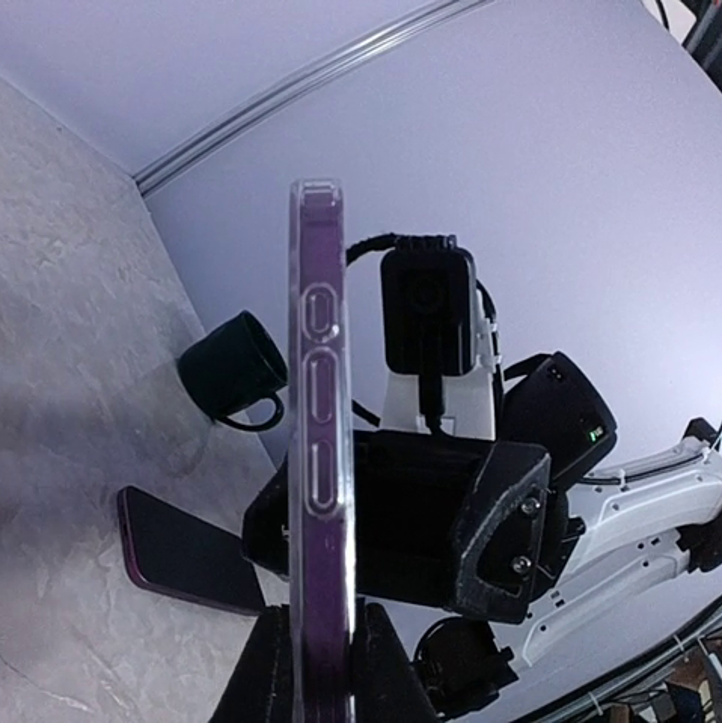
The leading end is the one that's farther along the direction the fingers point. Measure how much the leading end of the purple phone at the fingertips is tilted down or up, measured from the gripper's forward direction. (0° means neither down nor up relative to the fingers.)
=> 47° up
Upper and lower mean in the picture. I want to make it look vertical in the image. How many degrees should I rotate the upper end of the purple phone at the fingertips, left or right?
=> 0°
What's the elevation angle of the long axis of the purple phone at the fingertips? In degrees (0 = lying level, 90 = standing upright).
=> 26°
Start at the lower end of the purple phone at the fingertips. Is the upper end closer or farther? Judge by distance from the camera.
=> farther
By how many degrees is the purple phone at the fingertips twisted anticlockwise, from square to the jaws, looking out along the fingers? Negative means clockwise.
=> -1
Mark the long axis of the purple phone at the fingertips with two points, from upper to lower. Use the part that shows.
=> [320, 181] and [323, 722]
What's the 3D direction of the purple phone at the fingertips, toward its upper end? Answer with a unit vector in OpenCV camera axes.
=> x=-0.03, y=-0.95, z=0.30
